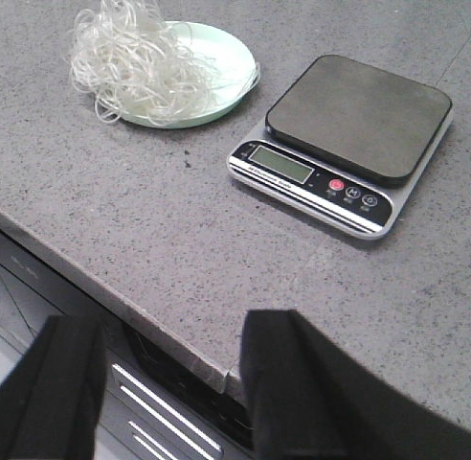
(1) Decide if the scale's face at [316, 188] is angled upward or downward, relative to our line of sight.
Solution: upward
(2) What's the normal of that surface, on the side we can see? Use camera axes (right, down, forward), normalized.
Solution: (0.04, -0.53, -0.85)
